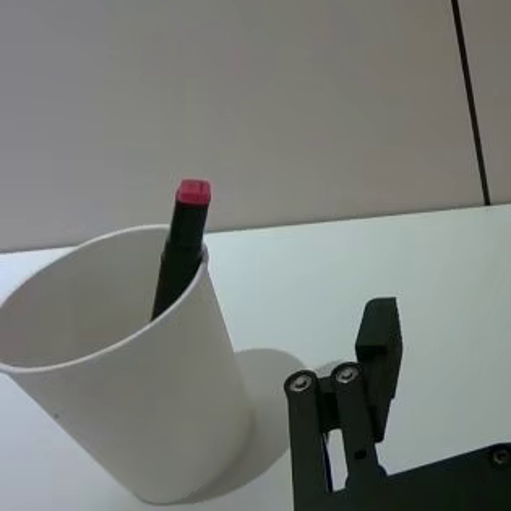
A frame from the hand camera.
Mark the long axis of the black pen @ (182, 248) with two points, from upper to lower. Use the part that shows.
(201, 180) and (163, 319)
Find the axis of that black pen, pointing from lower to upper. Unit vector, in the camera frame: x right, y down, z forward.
(0.22, -0.85, -0.49)
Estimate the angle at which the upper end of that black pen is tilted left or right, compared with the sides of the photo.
16 degrees right
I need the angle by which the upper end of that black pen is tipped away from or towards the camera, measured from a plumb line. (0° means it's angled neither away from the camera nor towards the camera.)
1 degree towards
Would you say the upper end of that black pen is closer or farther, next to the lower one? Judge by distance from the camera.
closer
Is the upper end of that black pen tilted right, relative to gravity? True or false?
true
